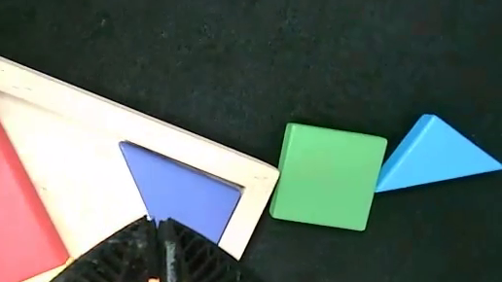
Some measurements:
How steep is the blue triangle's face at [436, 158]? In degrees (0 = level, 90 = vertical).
1°
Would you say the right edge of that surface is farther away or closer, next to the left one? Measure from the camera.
farther away
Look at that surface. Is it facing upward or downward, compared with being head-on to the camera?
down
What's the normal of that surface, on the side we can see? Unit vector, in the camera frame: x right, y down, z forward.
[0.16, 0.15, -0.98]
